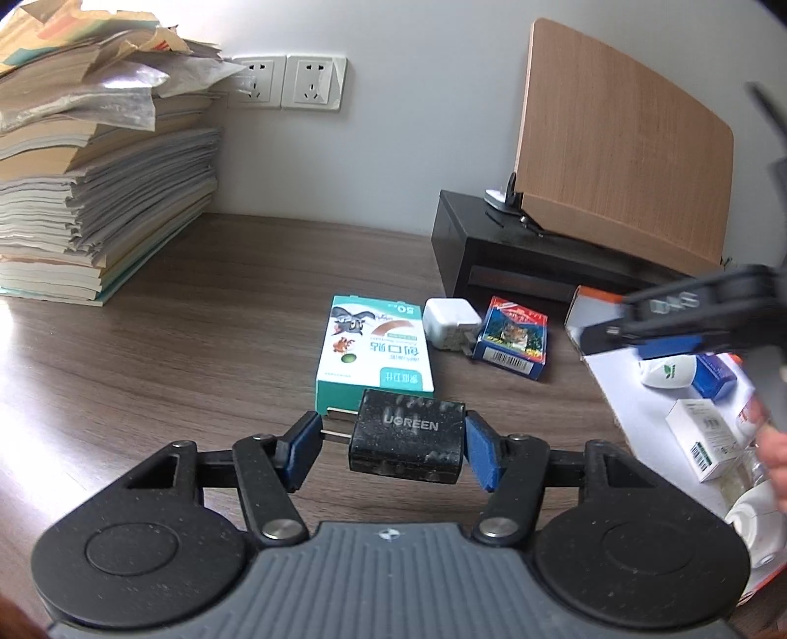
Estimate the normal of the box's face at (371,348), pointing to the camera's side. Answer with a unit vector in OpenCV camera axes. (0.15, -0.83, -0.54)
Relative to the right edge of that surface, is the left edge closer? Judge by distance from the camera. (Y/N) Y
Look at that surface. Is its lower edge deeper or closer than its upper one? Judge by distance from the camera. Closer
